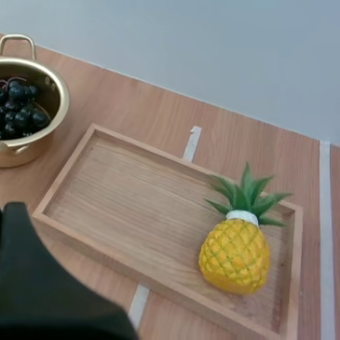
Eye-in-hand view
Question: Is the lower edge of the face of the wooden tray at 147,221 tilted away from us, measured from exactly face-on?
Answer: No

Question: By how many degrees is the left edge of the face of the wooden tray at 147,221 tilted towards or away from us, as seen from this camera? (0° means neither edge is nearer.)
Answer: Towards by 15 degrees

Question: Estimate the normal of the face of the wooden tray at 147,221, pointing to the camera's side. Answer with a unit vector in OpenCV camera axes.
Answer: x=0.27, y=-0.59, z=-0.76

